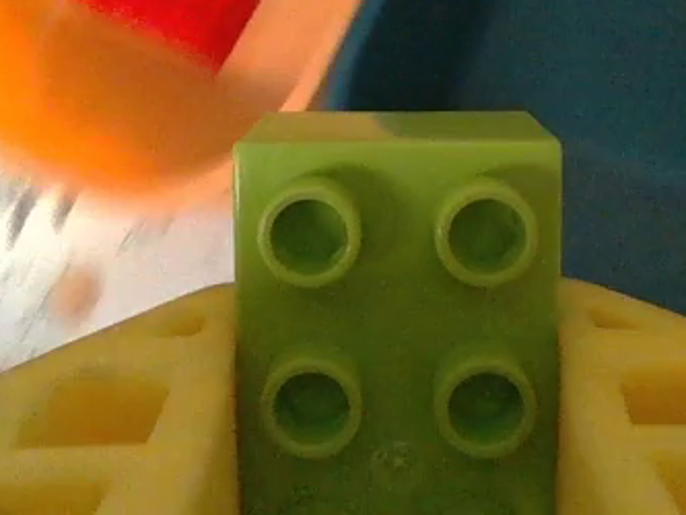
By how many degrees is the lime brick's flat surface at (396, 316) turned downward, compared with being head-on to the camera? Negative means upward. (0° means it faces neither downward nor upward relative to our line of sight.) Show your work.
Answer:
Normal (right, down, forward): (-0.07, 0.31, -0.95)
Result: 22
